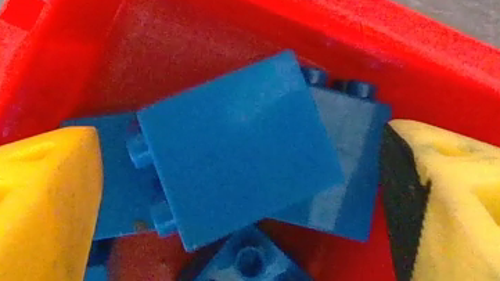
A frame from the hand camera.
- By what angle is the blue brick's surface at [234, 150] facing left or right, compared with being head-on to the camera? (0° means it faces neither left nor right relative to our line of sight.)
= right by 6°
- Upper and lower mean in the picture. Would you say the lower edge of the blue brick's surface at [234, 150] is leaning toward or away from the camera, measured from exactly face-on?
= away
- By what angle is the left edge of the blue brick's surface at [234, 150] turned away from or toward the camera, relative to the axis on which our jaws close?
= toward by 7°
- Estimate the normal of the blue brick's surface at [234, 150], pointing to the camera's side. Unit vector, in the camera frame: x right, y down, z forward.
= (0.14, 0.16, -0.98)
